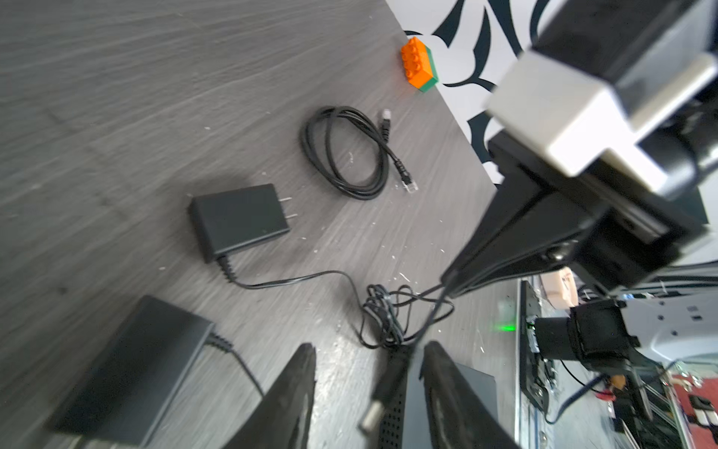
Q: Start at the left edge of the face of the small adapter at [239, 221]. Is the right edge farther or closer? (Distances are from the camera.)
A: Farther.
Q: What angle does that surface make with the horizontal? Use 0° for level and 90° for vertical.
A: 1 deg.
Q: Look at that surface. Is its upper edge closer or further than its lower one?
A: Further.
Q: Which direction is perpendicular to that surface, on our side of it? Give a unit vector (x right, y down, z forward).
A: x=0.63, y=-0.29, z=-0.72
